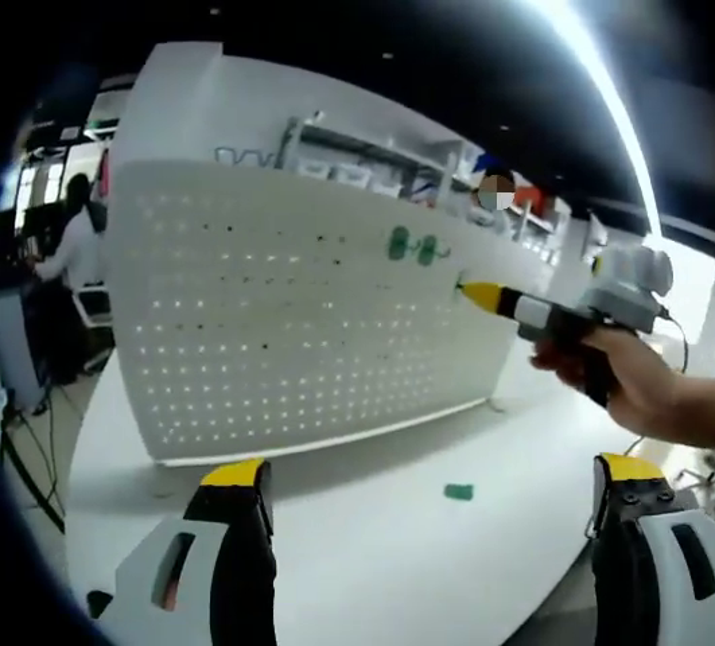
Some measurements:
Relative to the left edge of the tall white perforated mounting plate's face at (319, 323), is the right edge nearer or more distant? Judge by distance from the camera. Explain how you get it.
Normal (right, down, forward): (0.43, 0.37, -0.82)
Result: More distant
